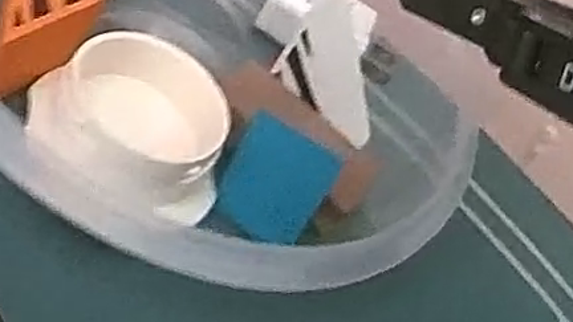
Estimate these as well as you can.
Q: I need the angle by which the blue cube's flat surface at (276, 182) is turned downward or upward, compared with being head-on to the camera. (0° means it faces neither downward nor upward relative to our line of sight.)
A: 22 degrees downward
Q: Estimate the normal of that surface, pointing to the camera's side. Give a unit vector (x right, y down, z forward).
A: [-0.23, 0.34, -0.91]
